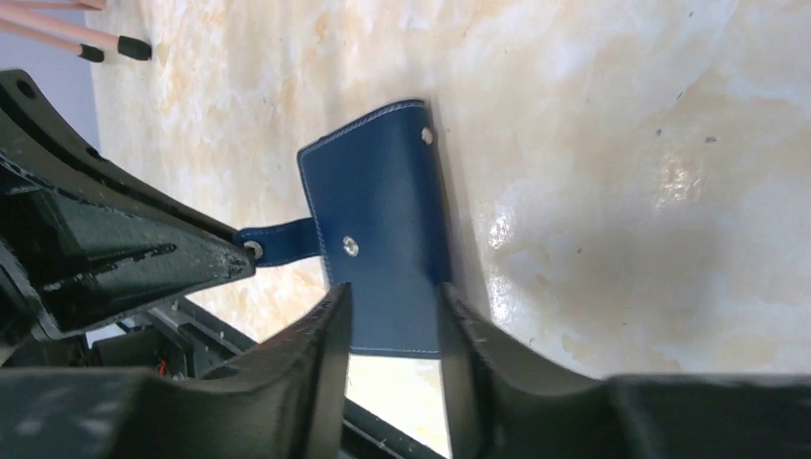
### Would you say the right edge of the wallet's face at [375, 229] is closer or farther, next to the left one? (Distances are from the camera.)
closer

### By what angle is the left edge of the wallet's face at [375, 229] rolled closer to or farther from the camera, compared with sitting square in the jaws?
40 degrees farther from the camera

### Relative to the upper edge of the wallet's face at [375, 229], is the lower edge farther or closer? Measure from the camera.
farther

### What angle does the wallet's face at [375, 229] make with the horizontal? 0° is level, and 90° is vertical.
5 degrees

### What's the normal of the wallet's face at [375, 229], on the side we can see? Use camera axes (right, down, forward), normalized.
[-0.63, 0.14, -0.76]

